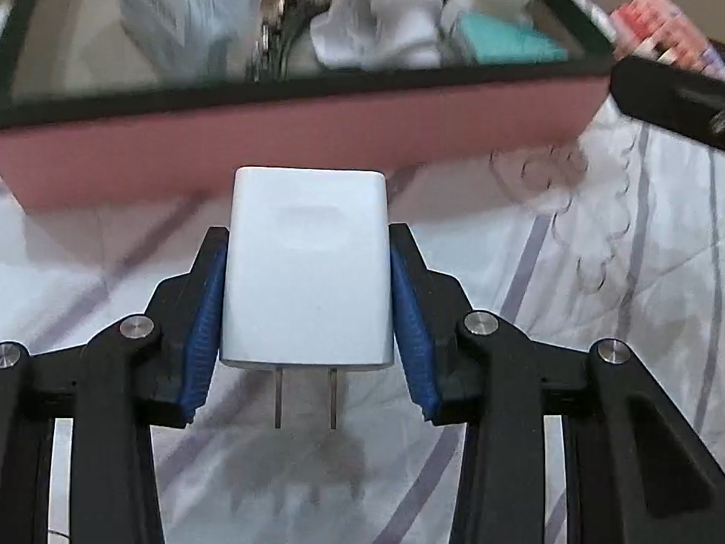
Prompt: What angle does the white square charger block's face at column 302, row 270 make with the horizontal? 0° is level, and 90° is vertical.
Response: 6 deg

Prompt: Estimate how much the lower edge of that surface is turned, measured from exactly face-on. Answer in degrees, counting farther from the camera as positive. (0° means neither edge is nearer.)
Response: -17

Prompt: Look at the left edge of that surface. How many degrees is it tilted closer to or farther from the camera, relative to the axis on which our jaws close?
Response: 3 deg closer

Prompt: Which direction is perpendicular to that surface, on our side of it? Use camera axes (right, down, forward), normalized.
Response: (0.18, -0.30, -0.94)

